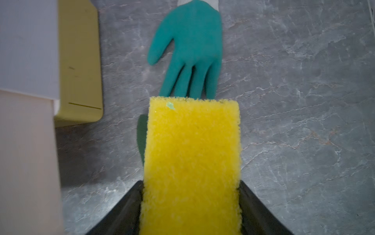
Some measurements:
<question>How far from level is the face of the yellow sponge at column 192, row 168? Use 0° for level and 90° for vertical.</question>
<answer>12 deg</answer>
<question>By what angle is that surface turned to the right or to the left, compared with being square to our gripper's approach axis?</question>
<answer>to the right by 3 deg</answer>
